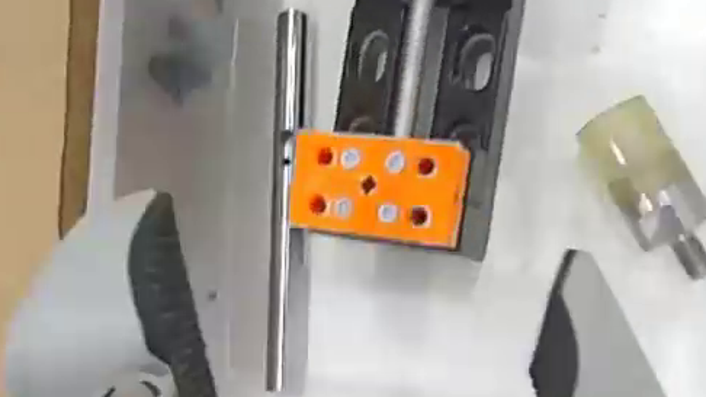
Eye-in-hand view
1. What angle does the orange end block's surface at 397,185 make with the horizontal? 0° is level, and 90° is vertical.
2°
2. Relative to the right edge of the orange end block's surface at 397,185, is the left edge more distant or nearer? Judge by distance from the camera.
More distant
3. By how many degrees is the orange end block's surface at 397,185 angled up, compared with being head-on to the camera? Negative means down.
6
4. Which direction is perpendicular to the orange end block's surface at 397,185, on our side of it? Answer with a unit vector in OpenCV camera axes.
[-0.34, -0.09, -0.94]
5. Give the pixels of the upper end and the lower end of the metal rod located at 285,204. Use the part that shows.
291,9 and 280,393
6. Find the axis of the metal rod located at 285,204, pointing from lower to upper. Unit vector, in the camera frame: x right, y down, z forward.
[0.03, -1.00, 0.09]
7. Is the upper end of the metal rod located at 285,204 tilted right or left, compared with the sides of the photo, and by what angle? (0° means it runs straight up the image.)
2° right
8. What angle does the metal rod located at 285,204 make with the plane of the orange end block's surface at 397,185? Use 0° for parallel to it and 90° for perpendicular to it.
0°
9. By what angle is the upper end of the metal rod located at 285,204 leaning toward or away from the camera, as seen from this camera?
5° away from the camera
